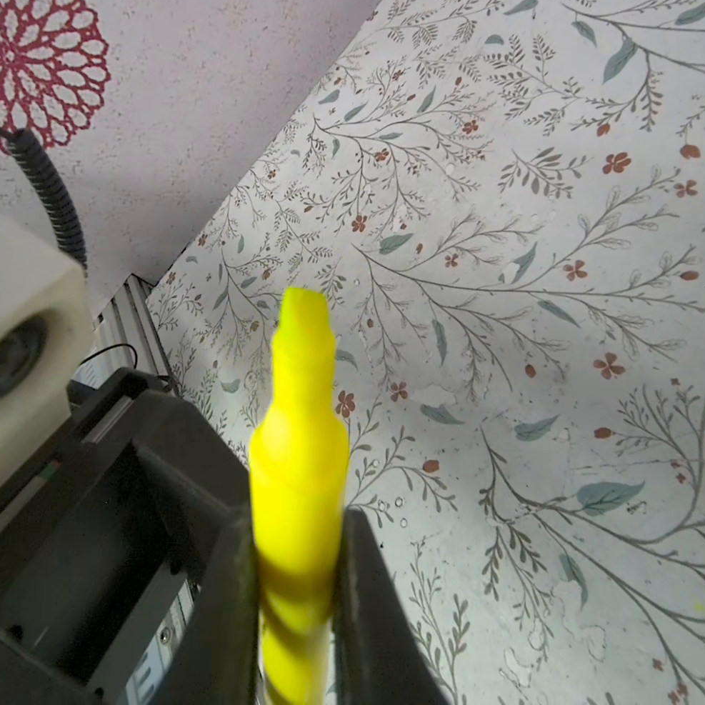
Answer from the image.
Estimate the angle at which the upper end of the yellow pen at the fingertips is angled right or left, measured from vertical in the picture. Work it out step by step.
Ends: upper (304,287); lower (294,704)
Result: right by 1 degree

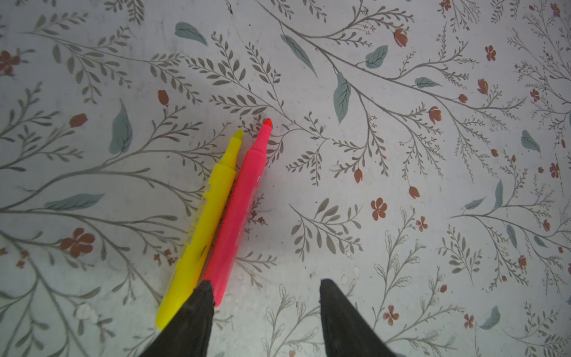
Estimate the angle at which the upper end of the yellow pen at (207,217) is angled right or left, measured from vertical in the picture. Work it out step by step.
Ends: upper (240,129); lower (165,331)
Result: right by 20 degrees

